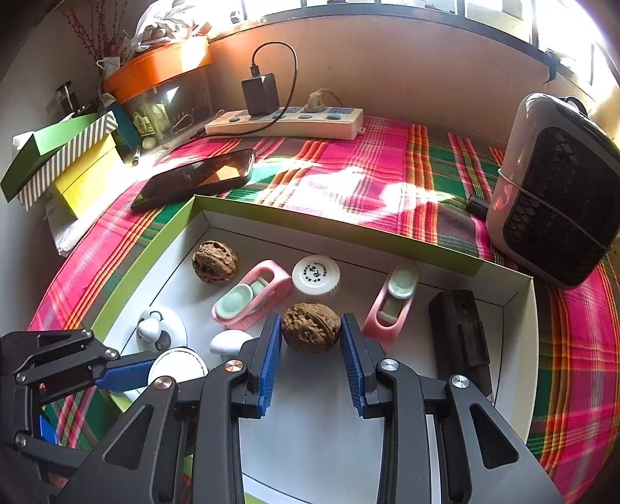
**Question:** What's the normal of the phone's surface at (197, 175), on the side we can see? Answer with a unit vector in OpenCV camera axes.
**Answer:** [-0.10, -0.64, -0.76]

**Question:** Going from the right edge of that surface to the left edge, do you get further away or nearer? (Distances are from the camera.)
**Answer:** Further away.

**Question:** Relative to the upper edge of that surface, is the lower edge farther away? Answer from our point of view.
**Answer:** No.

